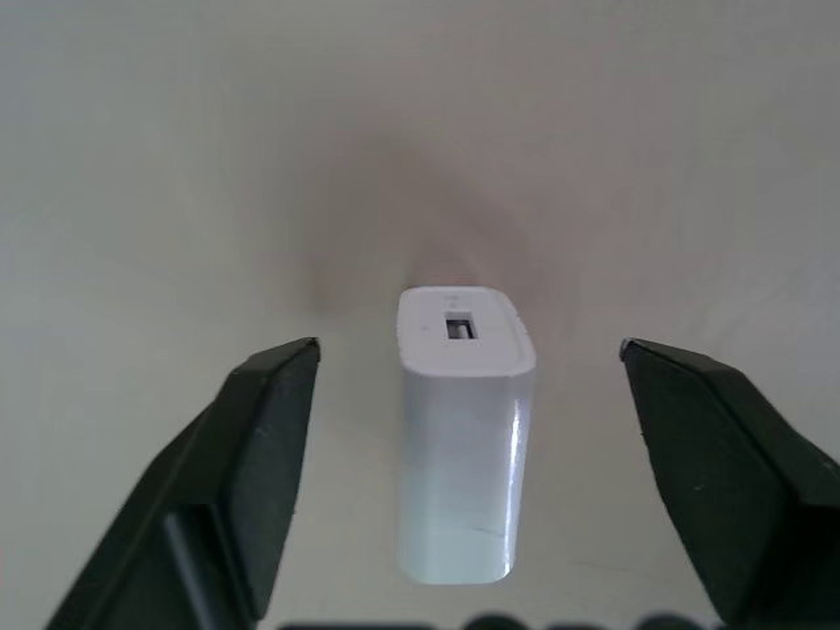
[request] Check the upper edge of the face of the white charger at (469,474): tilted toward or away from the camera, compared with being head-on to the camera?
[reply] Toward the camera.
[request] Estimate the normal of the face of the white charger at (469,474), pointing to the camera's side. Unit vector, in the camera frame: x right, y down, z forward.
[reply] x=0.02, y=0.35, z=-0.94
